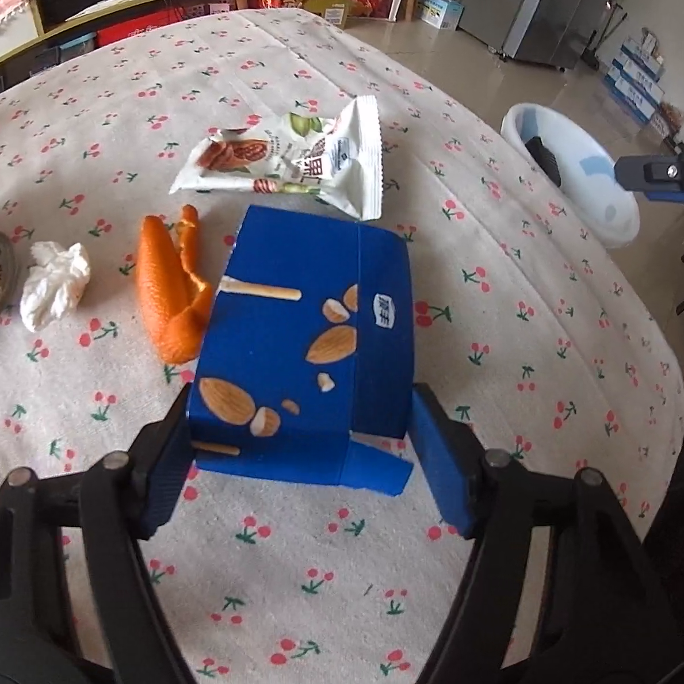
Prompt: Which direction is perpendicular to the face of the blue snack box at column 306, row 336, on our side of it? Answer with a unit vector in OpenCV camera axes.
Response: [0.25, -0.40, -0.88]

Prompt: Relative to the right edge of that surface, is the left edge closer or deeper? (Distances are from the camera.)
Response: closer

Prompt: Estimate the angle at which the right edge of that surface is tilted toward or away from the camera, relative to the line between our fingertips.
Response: 8 degrees away from the camera

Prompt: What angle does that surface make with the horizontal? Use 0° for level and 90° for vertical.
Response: 6 degrees

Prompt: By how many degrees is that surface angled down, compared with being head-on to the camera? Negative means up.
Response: -24

